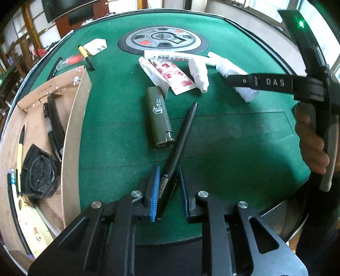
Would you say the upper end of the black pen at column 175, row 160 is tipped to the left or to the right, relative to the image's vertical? Right.
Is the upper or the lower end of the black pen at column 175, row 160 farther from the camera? Upper.
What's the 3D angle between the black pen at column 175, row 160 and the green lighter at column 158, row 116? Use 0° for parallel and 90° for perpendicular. 30°.
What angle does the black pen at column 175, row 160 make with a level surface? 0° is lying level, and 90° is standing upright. 2°.
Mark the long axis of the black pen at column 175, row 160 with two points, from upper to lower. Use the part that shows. column 193, row 101 and column 155, row 218
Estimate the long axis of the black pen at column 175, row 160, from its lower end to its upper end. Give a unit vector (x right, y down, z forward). x=0.31, y=-0.88, z=0.38
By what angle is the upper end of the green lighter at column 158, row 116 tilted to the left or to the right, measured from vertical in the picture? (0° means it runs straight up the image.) Left by 12°.
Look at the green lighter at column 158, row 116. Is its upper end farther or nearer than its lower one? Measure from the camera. Farther.
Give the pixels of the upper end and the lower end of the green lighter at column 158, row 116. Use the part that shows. column 152, row 86 and column 165, row 145
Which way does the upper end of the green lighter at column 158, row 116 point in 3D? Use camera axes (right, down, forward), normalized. x=-0.21, y=-0.91, z=0.36
